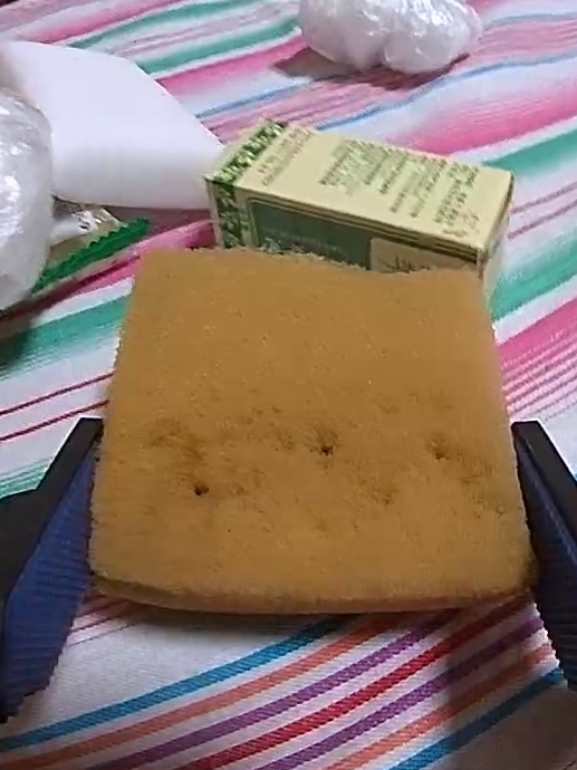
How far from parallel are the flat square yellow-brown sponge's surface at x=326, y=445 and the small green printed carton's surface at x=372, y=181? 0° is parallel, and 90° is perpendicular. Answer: 12°
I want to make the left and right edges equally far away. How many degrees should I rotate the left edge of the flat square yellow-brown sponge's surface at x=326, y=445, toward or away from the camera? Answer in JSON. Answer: {"turn": "none", "degrees": 0}
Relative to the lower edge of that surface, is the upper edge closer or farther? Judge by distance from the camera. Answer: Farther
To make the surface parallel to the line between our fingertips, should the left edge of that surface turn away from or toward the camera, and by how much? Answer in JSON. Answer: {"turn": "toward", "degrees": 2}
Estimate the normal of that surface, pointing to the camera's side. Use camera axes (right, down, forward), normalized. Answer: x=-0.05, y=-0.39, z=-0.92
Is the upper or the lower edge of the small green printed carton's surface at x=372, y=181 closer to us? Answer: The lower edge
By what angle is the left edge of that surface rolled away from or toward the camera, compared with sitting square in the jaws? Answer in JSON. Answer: {"direction": "away", "degrees": 4}
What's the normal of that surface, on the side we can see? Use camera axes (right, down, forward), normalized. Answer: x=-0.08, y=-0.57, z=-0.82
